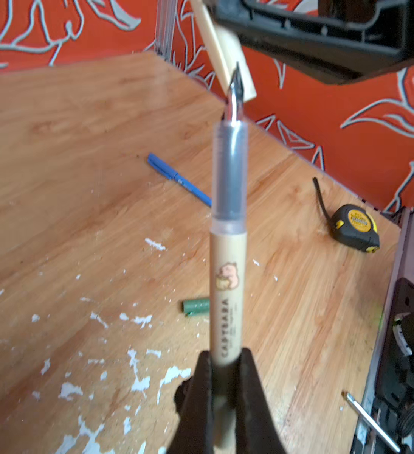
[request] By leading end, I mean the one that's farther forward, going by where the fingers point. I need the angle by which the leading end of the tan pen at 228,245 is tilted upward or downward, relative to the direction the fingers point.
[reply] up by 71 degrees
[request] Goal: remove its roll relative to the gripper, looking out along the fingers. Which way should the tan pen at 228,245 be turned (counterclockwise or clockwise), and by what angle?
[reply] turn it CCW by 2 degrees
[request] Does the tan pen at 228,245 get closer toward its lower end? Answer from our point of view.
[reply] no
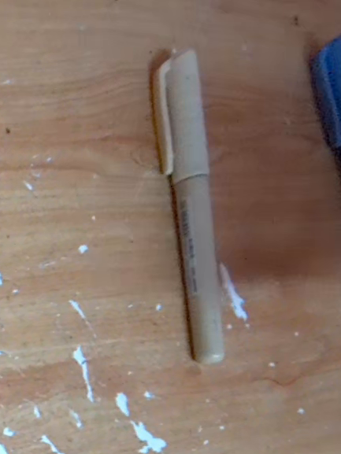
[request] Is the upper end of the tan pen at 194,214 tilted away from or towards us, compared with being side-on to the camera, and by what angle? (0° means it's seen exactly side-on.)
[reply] away by 13 degrees
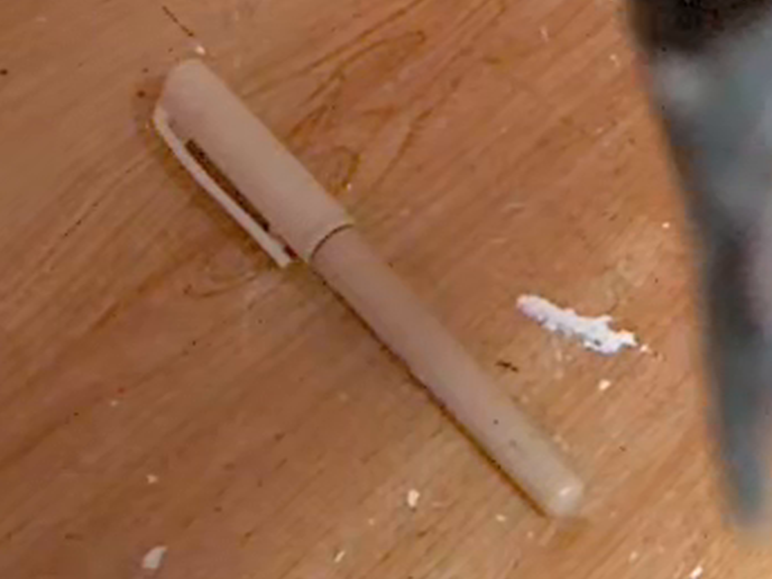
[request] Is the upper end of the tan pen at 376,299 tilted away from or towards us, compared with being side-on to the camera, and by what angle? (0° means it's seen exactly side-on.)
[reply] away by 25 degrees
